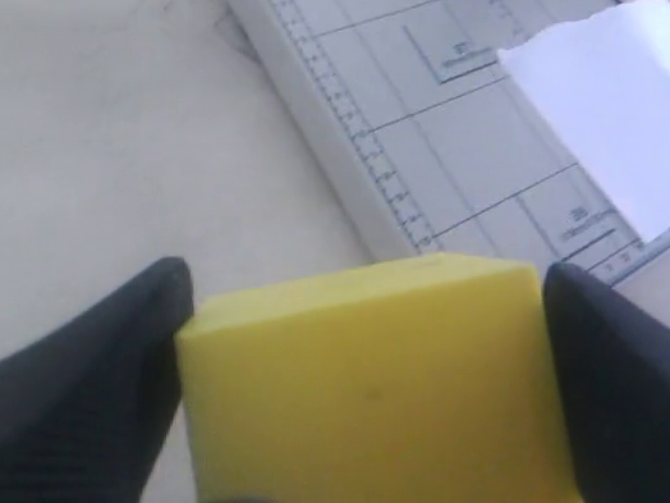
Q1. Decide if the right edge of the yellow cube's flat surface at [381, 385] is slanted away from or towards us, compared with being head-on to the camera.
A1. Away.

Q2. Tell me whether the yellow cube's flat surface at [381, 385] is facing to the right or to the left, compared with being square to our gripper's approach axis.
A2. Right.

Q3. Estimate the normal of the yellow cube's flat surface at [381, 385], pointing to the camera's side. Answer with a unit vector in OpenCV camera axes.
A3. (0.16, -0.07, -0.98)

